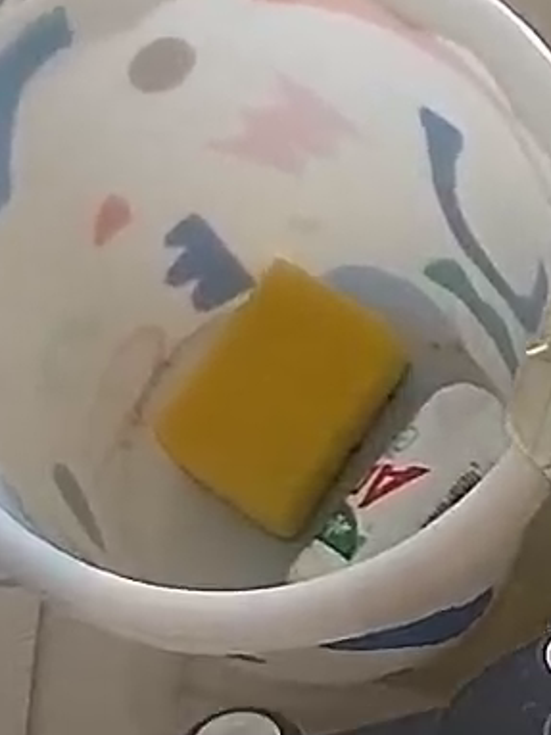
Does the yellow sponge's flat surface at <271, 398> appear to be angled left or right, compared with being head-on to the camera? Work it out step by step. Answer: Normal (right, down, forward): [-0.18, -0.31, -0.93]
Result: Left
